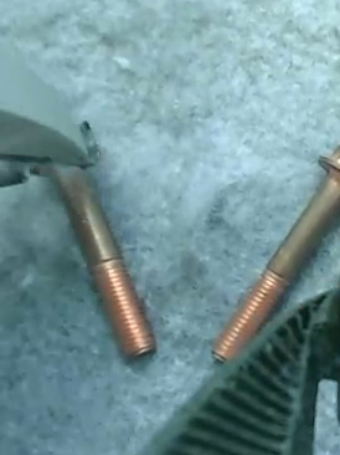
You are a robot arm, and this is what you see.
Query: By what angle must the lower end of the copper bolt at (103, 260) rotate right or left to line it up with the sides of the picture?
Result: Turn it 22 degrees left
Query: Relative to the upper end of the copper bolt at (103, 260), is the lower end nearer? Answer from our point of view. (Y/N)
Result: Y
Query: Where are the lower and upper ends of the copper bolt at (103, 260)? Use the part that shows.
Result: (141, 355) and (64, 162)
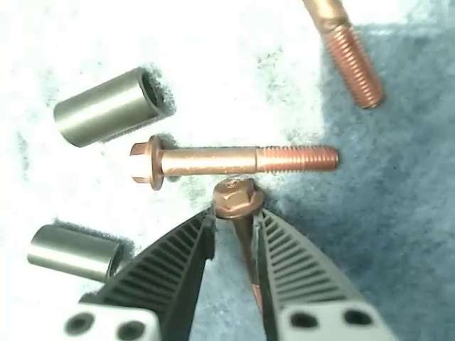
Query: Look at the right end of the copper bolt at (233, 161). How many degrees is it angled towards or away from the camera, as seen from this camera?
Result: 2 degrees away
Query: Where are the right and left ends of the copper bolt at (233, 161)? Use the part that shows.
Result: (337, 157) and (129, 164)
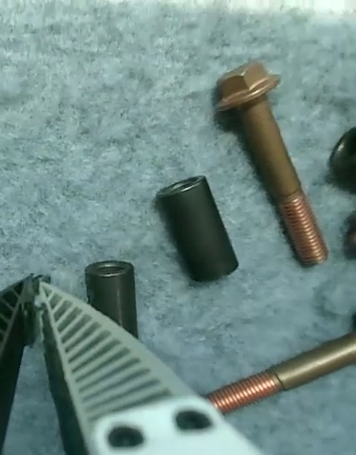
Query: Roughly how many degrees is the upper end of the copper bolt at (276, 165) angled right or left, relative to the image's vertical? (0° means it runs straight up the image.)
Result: 22 degrees left
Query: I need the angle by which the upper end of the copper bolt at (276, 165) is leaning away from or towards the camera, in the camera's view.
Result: 22 degrees towards
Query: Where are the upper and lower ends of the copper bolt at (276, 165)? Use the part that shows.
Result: (236, 68) and (316, 263)
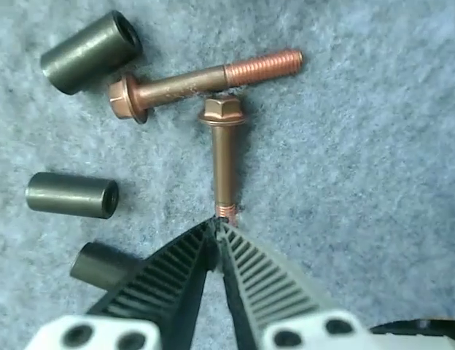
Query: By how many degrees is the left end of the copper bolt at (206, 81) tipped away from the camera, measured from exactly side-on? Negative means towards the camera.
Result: 5
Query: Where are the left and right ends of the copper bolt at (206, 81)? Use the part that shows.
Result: (110, 104) and (302, 58)
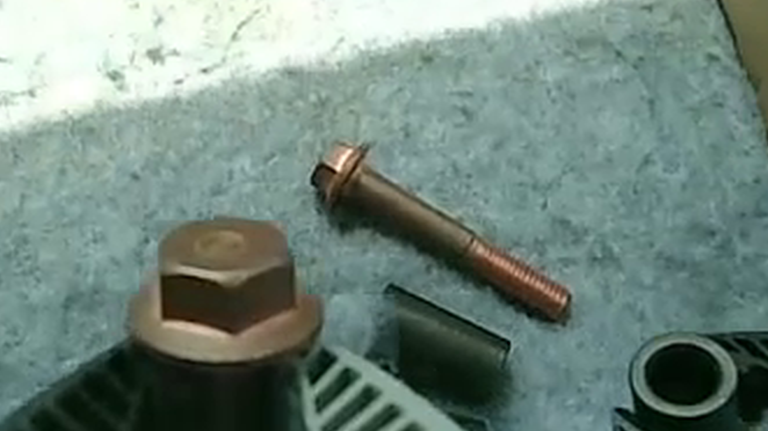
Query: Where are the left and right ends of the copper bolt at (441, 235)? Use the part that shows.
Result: (318, 162) and (570, 311)
